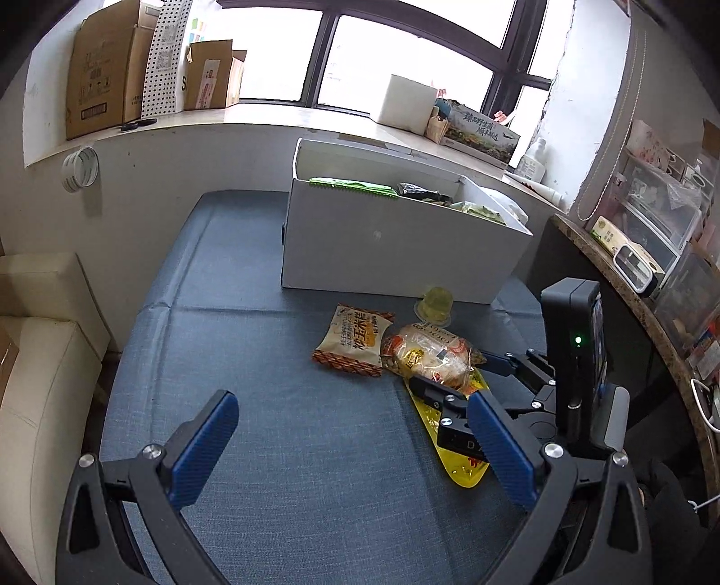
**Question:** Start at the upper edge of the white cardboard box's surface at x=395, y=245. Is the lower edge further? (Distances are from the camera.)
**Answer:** yes

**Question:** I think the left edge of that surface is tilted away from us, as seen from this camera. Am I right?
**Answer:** no

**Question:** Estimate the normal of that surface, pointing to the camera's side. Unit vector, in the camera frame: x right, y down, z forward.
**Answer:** (0.16, 0.67, -0.72)

